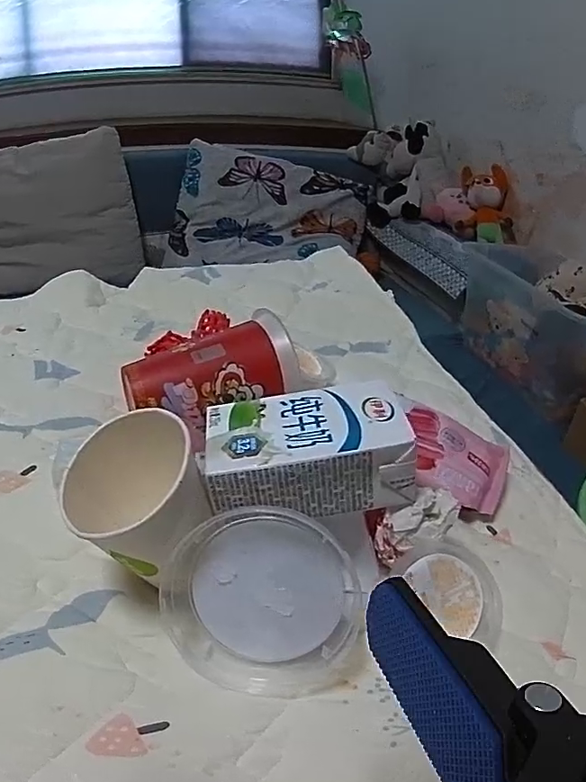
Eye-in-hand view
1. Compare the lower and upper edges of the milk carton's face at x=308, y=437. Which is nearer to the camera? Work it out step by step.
Normal (right, down, forward): (-0.11, -0.85, -0.51)
Result: the lower edge
